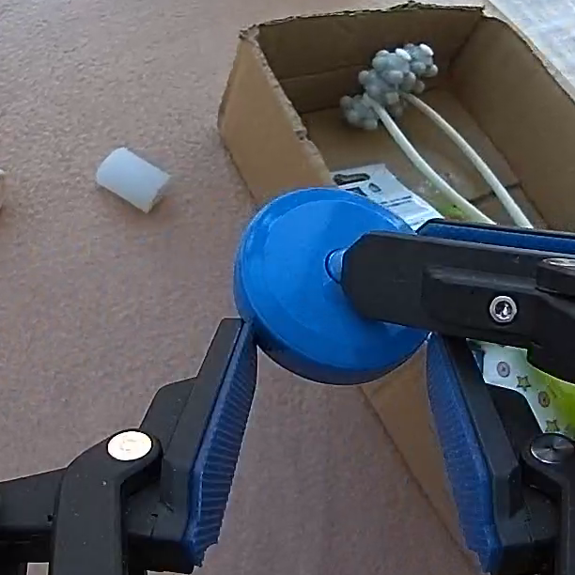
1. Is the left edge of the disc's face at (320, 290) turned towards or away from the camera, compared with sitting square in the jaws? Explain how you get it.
Normal (right, down, forward): (0.20, -0.30, -0.93)
Line between the fingertips: (1.00, 0.01, -0.08)
Result: Towards.
